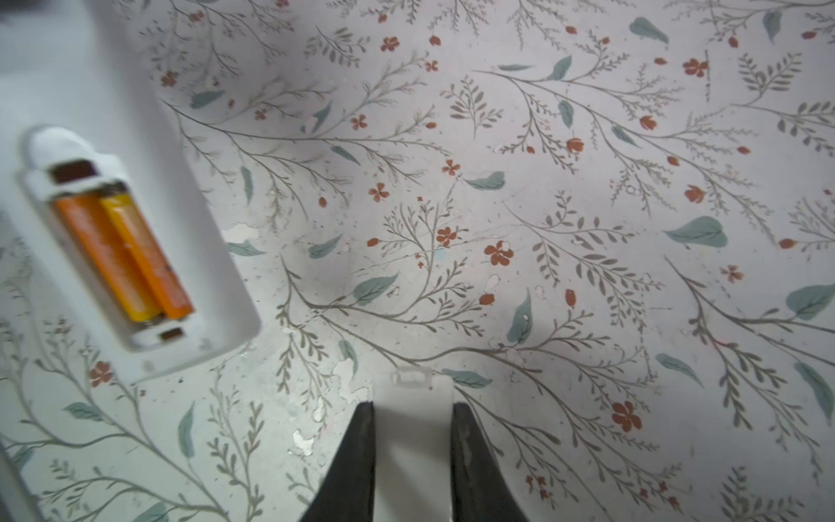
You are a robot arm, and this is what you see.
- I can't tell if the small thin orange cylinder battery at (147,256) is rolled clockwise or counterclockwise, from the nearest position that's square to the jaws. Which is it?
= Counterclockwise
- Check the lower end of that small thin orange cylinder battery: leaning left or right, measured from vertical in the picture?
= Right
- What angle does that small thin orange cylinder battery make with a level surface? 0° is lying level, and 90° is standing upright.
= 35 degrees
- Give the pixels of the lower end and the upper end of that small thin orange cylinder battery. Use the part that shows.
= (183,317) and (107,187)
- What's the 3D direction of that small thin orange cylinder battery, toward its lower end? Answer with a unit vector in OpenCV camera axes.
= x=0.32, y=0.90, z=0.30
